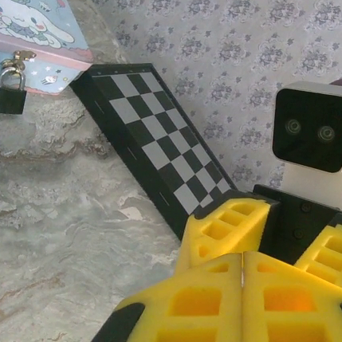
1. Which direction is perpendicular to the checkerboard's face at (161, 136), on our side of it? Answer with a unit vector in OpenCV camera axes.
(0.68, -0.47, -0.56)
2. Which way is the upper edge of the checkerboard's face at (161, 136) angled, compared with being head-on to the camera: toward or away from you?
Away.
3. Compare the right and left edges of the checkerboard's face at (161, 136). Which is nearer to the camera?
Left.
